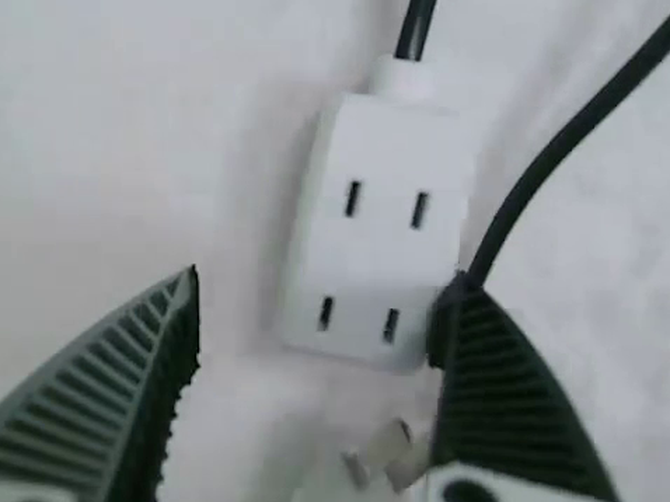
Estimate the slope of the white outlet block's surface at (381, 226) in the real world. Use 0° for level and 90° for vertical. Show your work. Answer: Normal (right, down, forward): (0.00, 0.21, -0.98)
Up: (0.03, 0.26, -0.97)
Result: 4°
